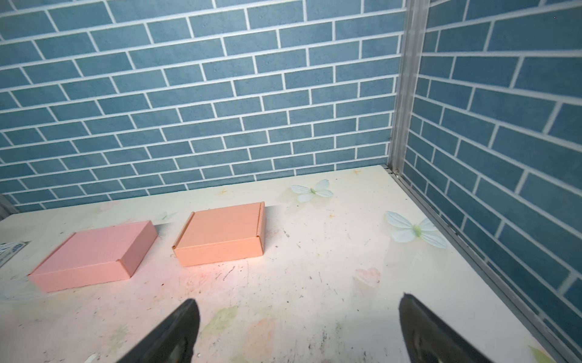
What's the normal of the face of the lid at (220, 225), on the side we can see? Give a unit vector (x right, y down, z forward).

x=-0.12, y=-0.87, z=-0.48

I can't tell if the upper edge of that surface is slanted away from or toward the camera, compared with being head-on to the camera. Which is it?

Away

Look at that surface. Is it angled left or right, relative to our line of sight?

Left

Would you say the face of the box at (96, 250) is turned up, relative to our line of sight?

Yes

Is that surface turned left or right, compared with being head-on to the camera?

Left

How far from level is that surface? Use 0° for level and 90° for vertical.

1°

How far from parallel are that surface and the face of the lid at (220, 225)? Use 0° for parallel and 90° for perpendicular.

1°

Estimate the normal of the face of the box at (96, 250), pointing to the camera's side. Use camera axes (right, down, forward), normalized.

x=-0.11, y=-0.86, z=-0.49

